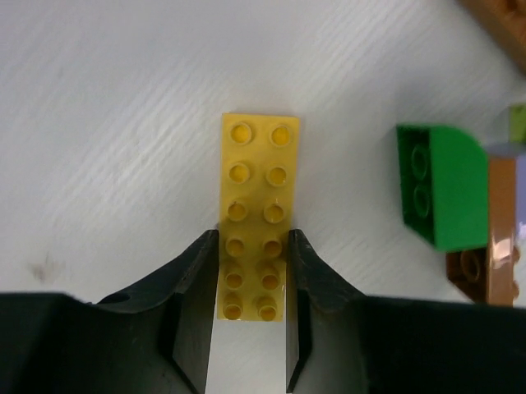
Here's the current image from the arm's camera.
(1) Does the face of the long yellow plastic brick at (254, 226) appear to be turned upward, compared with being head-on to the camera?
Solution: Nope.
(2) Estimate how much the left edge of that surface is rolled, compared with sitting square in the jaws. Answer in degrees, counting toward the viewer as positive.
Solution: -1
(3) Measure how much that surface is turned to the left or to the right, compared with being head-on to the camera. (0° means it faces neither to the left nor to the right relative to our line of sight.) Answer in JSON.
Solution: {"direction": "left", "degrees": 3}
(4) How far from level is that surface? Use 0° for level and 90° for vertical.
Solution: 1°.
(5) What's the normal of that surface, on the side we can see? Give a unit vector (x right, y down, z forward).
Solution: (-0.02, 0.22, -0.98)
